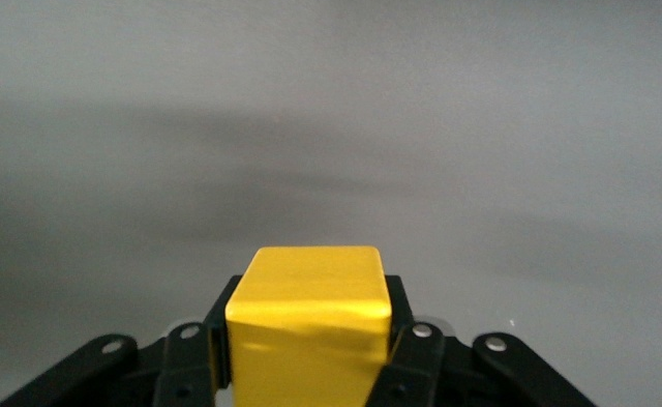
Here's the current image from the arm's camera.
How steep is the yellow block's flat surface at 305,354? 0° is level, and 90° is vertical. 8°.
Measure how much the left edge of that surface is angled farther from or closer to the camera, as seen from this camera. Farther by 4°.
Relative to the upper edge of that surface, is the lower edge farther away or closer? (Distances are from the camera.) Farther away.
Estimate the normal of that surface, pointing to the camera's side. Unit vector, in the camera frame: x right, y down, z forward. [0.00, 0.23, -0.97]
